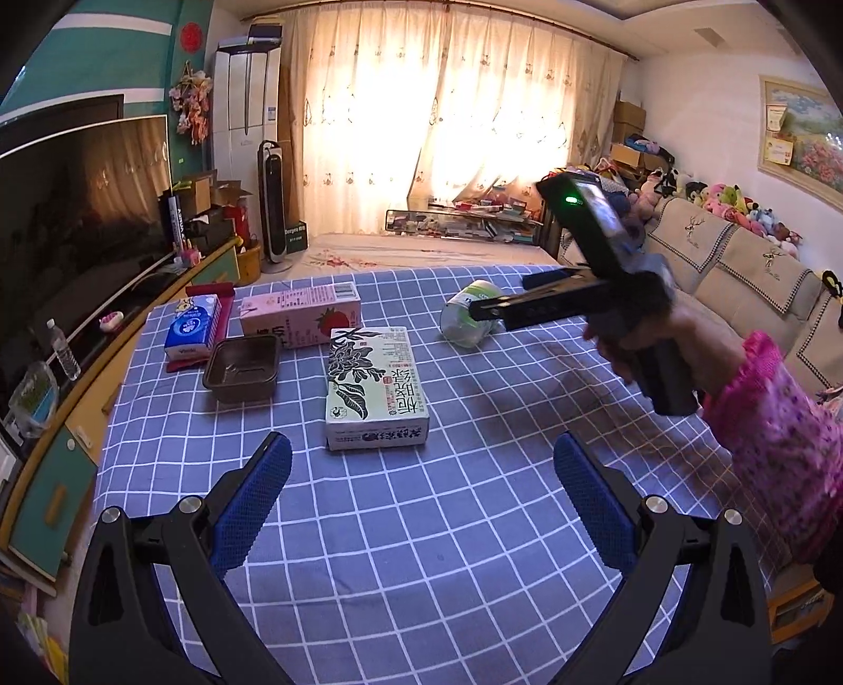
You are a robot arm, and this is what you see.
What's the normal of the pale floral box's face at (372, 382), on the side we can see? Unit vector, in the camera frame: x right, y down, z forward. x=0.06, y=-0.81, z=-0.58
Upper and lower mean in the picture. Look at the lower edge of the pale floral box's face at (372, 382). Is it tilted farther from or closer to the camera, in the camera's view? Closer
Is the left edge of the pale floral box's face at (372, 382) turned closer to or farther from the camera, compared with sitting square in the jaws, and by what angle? 2 deg closer
